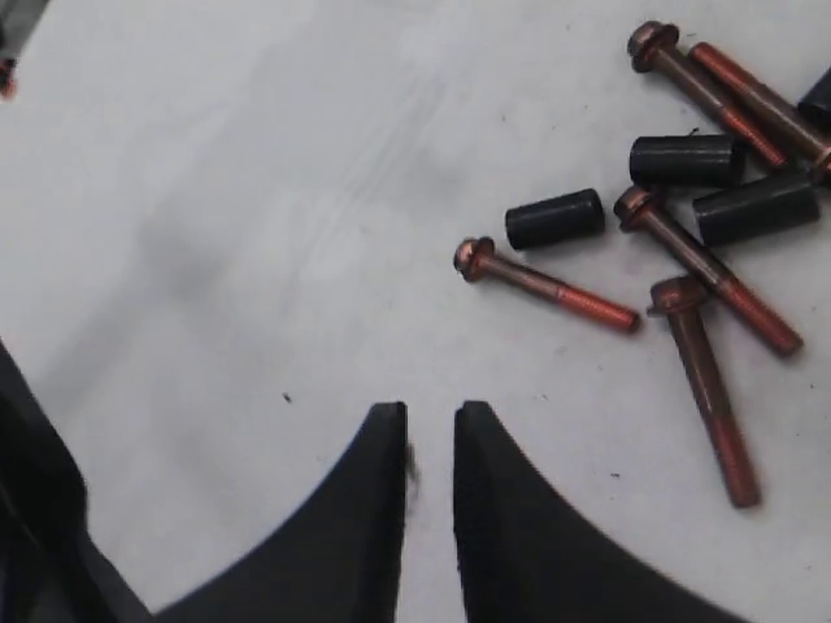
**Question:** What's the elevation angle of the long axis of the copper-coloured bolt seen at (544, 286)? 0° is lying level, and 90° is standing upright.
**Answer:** 0 degrees

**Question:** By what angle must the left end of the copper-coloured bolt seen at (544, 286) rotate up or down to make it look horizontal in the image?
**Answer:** turn it down by 24 degrees

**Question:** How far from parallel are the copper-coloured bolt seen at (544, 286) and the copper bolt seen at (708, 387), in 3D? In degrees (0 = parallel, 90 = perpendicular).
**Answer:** 48 degrees

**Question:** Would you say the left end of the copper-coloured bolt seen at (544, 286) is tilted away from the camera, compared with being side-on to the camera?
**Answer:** yes

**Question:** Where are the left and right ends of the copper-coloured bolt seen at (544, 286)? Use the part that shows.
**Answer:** (457, 248) and (637, 327)

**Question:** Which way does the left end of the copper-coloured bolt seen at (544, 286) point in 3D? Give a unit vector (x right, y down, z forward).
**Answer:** x=-0.73, y=-0.39, z=0.56

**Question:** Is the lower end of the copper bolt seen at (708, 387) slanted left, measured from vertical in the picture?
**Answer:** no

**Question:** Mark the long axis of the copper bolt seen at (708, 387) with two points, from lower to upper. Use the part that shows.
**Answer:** (750, 506) and (669, 279)

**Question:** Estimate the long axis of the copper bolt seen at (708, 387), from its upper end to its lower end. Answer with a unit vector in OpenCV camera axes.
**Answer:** x=0.19, y=0.94, z=-0.30

